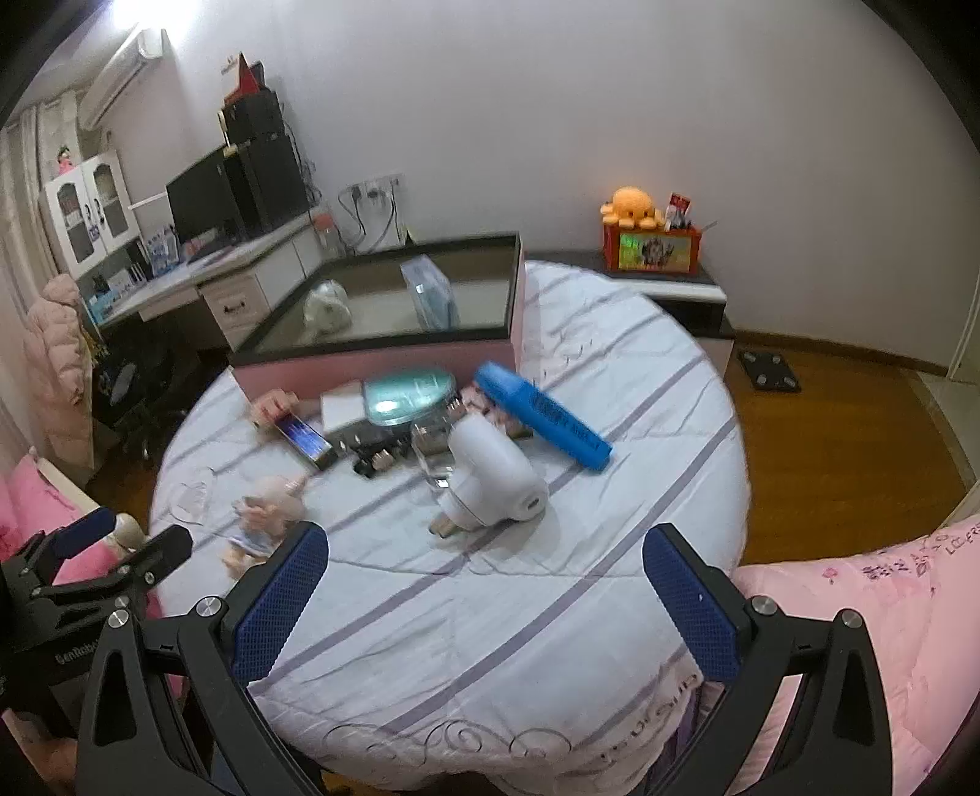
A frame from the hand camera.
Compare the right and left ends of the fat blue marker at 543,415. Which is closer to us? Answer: the right end
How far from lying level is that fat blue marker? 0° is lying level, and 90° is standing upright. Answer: 20°
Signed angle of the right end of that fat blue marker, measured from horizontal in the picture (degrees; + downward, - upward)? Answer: 36
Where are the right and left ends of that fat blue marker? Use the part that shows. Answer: 607,463 and 478,368
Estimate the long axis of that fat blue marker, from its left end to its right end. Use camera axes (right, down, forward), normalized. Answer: (0.77, 0.57, -0.27)
